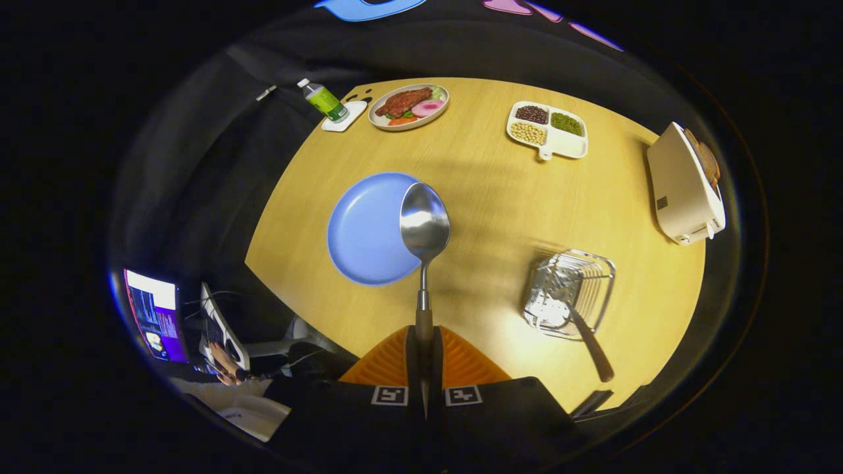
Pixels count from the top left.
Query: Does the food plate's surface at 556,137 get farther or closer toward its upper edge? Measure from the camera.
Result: farther
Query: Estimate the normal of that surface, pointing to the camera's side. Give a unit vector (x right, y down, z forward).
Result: x=-0.32, y=-0.27, z=-0.91
